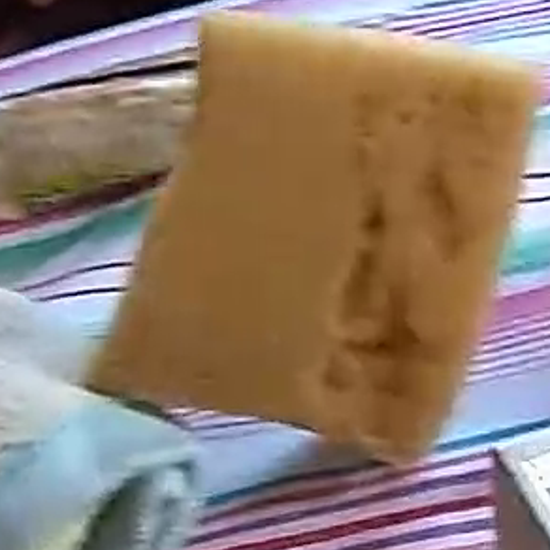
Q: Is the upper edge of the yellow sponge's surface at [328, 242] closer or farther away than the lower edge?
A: Closer
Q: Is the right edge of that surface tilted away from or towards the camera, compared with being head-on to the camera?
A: Away from the camera
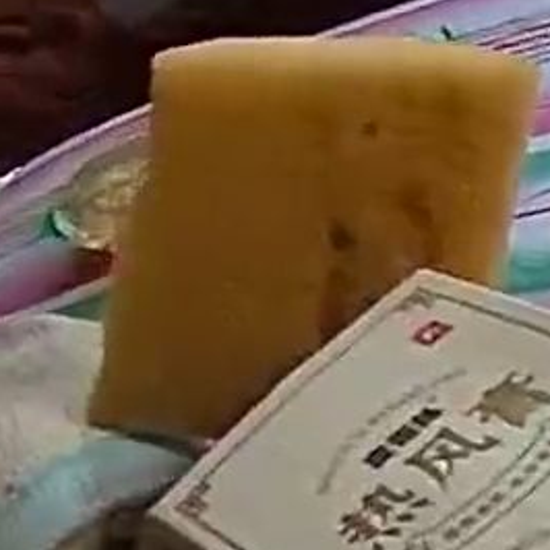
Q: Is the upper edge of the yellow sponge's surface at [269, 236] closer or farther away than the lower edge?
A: Closer
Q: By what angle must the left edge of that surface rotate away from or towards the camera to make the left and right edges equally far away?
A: Turn it 13° towards the camera
